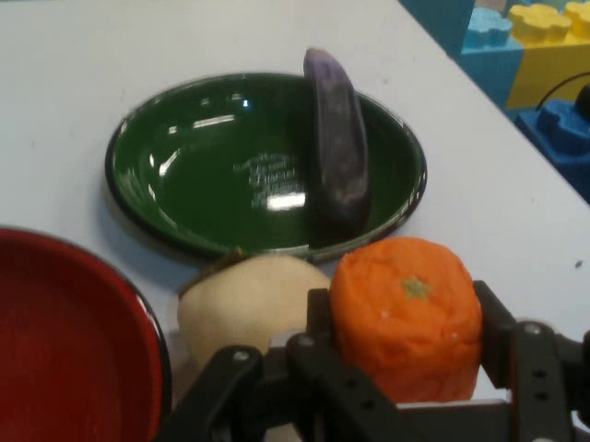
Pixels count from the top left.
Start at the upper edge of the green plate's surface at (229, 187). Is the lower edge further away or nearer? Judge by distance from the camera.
Nearer.

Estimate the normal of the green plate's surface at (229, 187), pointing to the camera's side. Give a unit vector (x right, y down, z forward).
(0.07, -0.70, -0.71)

